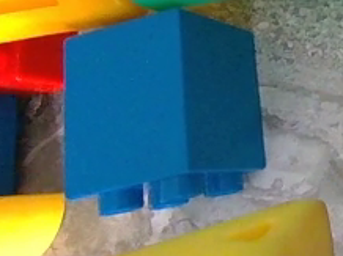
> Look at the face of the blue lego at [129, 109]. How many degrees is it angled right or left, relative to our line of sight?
41° left
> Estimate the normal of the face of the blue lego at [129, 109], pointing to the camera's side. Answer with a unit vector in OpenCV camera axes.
(-0.61, -0.06, -0.79)
